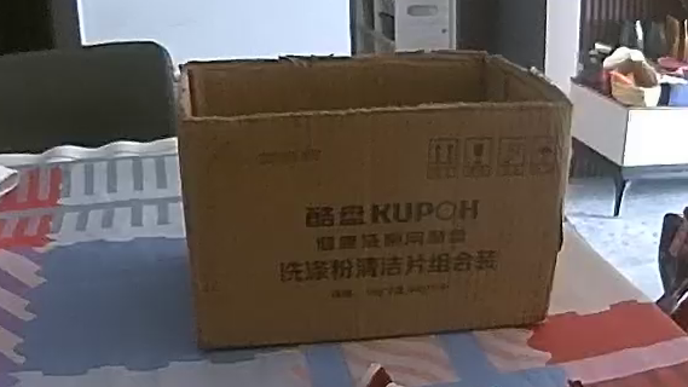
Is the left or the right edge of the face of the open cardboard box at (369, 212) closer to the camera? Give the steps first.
Normal (right, down, forward): (0.16, 0.40, -0.90)
Result: left
